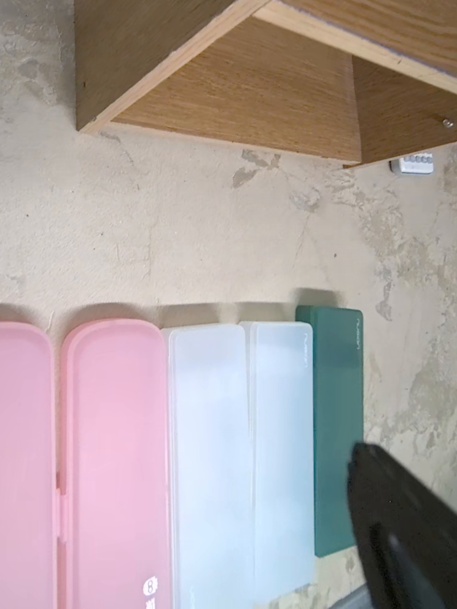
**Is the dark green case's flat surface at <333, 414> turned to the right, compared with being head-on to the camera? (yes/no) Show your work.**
Normal (right, down, forward): (0.59, 0.08, -0.80)
Result: Yes

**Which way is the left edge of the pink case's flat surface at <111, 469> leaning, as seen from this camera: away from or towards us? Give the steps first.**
Normal (right, down, forward): (0.69, 0.02, -0.72)
Result: Towards

